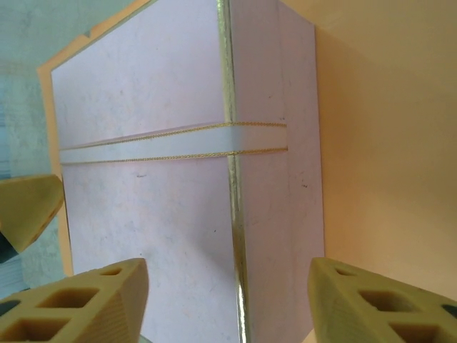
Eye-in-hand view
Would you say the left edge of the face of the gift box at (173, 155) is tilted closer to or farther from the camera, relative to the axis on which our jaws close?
Farther.

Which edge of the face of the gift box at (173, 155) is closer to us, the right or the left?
Right.

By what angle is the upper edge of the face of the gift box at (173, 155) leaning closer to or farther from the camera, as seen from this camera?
Closer by 6°.

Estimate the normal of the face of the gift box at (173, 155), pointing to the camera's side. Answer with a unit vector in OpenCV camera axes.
x=-0.66, y=0.11, z=-0.75

